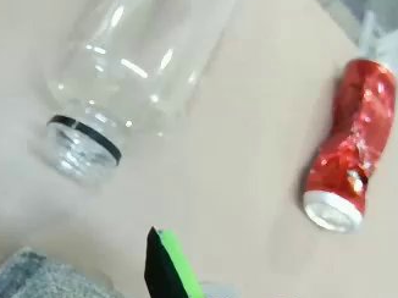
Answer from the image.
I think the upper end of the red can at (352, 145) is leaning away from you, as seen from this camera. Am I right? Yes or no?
Yes
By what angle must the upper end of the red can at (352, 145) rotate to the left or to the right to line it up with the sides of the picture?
Turn it to the left by 19°
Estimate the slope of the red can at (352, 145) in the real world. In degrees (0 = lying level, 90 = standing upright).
3°
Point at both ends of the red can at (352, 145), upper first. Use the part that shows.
(377, 61) and (320, 227)
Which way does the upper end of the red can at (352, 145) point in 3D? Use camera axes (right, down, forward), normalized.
(0.46, -0.83, 0.31)
